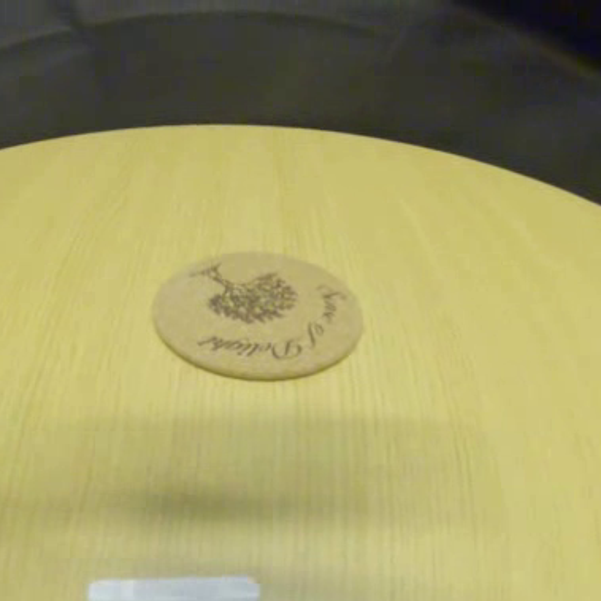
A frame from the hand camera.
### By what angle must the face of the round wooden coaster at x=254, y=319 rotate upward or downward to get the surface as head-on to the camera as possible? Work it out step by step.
Normal (right, down, forward): x=0.11, y=-0.74, z=-0.66
Result: Turn it downward by 46 degrees.

